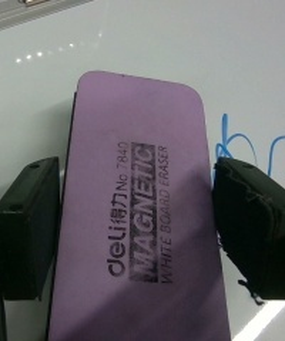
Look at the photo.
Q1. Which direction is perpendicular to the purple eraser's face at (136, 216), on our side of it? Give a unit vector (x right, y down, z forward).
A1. [0.22, -0.43, -0.87]

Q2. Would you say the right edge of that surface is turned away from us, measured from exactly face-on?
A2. Yes

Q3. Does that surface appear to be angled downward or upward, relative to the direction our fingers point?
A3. Upward

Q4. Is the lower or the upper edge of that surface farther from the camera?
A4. The upper edge

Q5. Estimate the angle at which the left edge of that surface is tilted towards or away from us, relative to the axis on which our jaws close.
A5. 7° towards us

